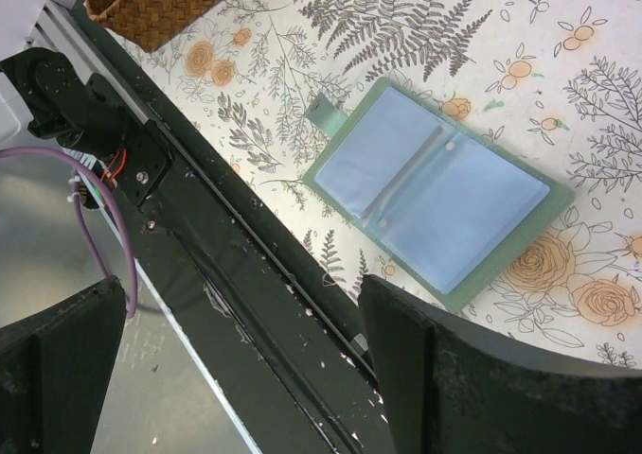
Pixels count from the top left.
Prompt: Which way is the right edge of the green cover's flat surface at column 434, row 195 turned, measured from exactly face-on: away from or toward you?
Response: Toward

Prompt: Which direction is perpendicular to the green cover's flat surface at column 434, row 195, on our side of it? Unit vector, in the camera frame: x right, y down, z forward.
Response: x=-0.40, y=-0.10, z=-0.91

